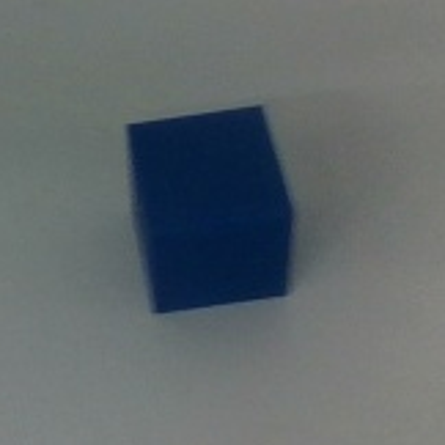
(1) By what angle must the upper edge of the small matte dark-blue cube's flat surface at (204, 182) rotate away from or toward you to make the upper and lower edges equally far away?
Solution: Turn it 37° toward me.
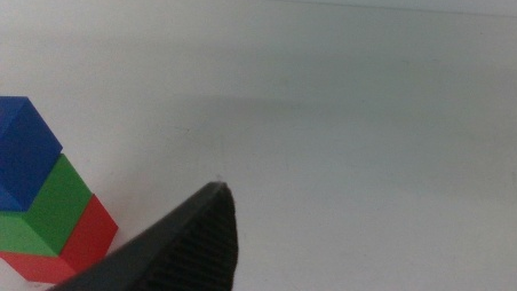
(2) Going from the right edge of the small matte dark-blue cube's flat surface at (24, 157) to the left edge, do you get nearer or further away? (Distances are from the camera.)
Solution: Nearer.
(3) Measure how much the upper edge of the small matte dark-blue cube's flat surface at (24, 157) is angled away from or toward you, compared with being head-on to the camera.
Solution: 5° toward.
